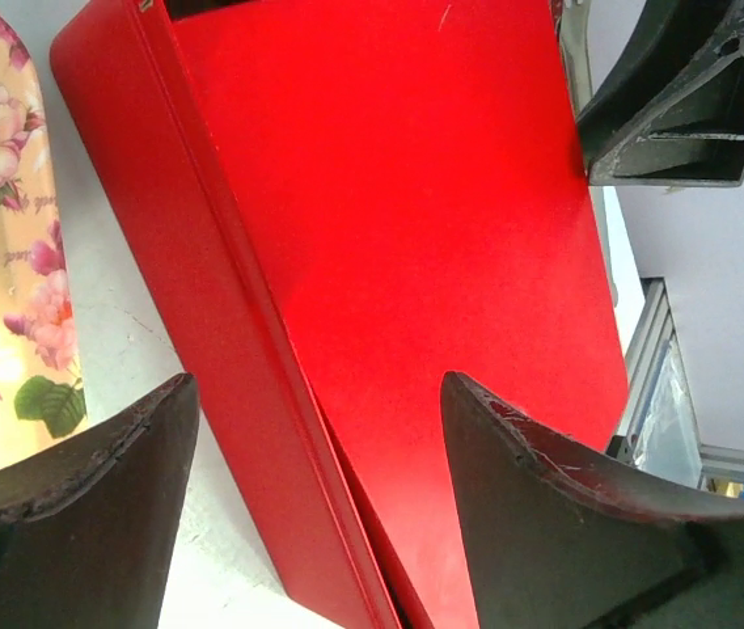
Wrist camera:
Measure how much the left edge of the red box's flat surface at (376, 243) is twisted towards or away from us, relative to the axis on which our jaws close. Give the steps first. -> Normal (right, down, forward): x=0.71, y=-0.03, z=-0.70
Line between the fingertips: x=1.00, y=0.00, z=0.08
Result: towards by 41°
